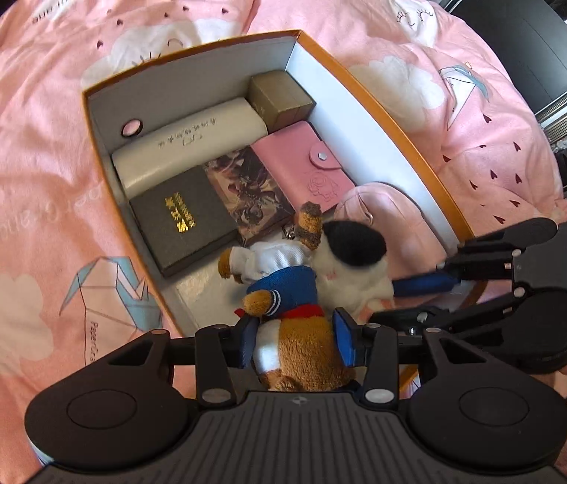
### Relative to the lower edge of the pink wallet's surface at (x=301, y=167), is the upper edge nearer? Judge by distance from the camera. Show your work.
Normal (right, down, forward): x=0.17, y=-0.22, z=-0.96
Result: Nope

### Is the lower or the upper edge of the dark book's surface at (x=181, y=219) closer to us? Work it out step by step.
Normal (right, down, forward): x=0.25, y=-0.30, z=-0.92
Result: Lower

